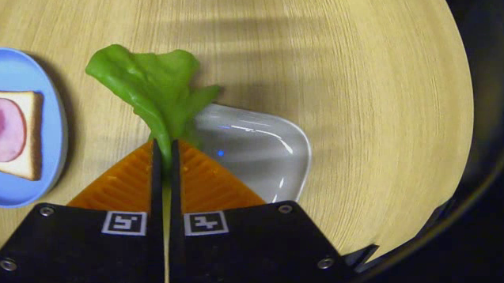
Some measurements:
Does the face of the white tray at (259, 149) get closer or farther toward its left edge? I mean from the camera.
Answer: closer
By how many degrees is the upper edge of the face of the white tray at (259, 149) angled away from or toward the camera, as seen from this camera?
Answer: 6 degrees toward
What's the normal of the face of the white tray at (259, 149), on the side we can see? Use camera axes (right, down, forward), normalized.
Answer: x=0.15, y=0.06, z=-0.99
